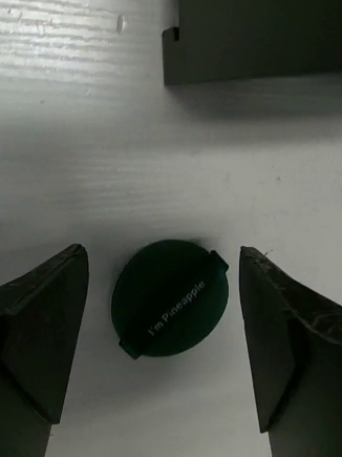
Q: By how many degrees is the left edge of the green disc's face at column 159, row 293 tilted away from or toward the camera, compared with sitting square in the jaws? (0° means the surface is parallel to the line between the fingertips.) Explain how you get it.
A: Normal (right, down, forward): [0.14, 0.11, -0.98]
Line between the fingertips: [1.00, 0.00, -0.02]
Result: Toward the camera by 9 degrees.
